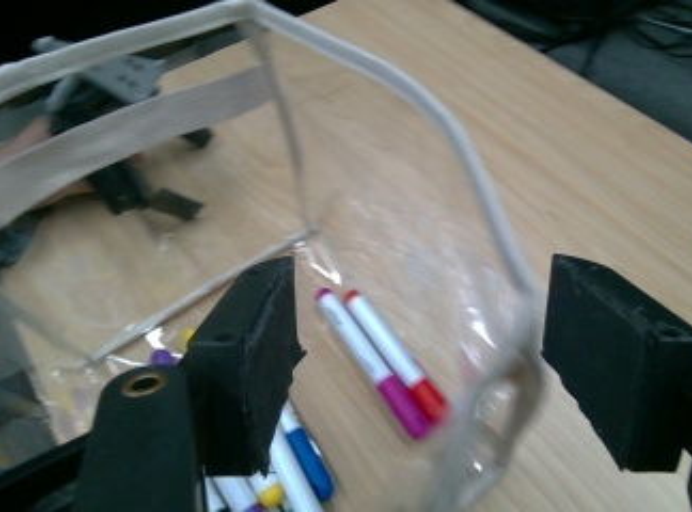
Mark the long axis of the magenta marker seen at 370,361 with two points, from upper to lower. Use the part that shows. 318,290 and 424,436
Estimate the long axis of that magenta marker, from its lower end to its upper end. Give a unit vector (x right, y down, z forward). [-0.53, -0.66, 0.54]
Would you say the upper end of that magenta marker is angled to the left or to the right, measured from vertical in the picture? left
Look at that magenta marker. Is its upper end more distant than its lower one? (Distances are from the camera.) yes
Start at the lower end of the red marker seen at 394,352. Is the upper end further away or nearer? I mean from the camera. further away
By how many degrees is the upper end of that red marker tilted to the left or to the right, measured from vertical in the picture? 37 degrees left
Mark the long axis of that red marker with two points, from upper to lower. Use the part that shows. 348,291 and 443,417
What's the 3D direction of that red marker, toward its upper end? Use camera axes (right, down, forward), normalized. [-0.53, -0.67, 0.52]
